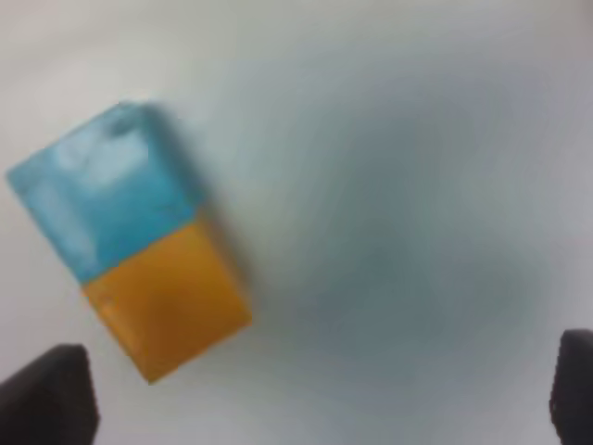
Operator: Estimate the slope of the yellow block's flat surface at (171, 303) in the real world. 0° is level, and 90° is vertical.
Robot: 4 degrees.
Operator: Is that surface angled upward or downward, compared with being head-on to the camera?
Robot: Down.
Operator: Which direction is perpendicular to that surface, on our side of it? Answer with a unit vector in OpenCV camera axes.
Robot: (0.12, 0.16, -0.98)
